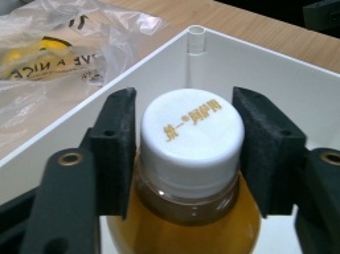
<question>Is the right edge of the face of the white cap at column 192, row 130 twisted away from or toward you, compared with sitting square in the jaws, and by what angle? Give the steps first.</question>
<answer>Normal (right, down, forward): (0.06, -0.67, -0.74)
Line between the fingertips: (1.00, 0.00, 0.06)
Result: away by 1°</answer>
